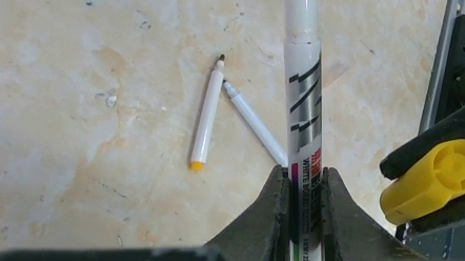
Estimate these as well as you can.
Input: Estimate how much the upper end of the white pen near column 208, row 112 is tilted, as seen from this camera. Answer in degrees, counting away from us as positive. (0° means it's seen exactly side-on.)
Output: 19
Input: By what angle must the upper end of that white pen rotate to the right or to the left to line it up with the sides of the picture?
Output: turn it 12° left
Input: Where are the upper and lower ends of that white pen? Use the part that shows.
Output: column 221, row 53 and column 196, row 170
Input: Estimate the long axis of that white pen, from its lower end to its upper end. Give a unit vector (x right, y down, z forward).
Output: (0.18, -0.94, 0.29)
